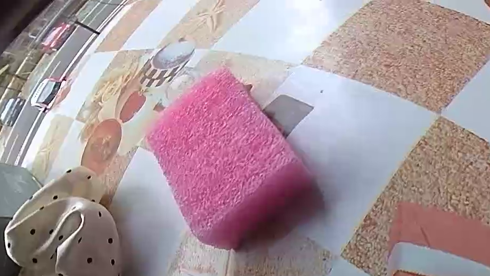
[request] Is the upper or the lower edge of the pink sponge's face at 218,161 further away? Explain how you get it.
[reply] Normal (right, down, forward): [-0.50, -0.44, -0.74]
Result: Upper
